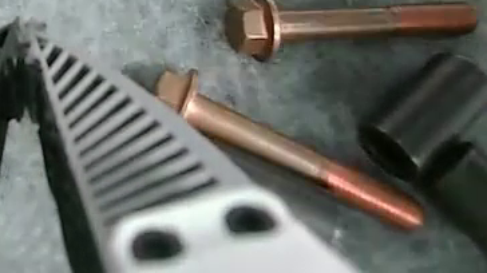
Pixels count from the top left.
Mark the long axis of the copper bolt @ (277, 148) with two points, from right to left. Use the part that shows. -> (422, 222) and (155, 85)
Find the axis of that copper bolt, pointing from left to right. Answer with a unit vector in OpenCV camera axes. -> x=0.86, y=0.41, z=0.31
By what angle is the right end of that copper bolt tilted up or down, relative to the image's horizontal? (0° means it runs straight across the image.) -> 27° down
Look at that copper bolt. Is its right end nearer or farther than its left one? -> Farther
